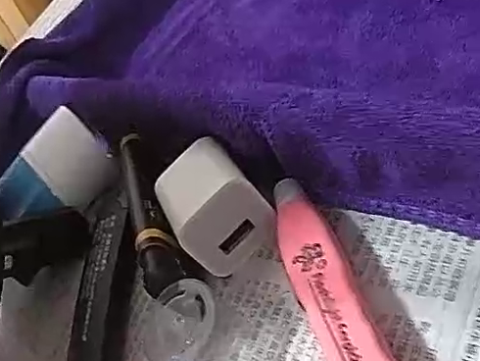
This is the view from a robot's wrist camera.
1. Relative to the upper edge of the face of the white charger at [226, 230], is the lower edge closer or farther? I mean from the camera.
Farther
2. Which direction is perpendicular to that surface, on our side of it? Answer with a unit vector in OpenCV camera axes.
(0.34, 0.45, -0.82)
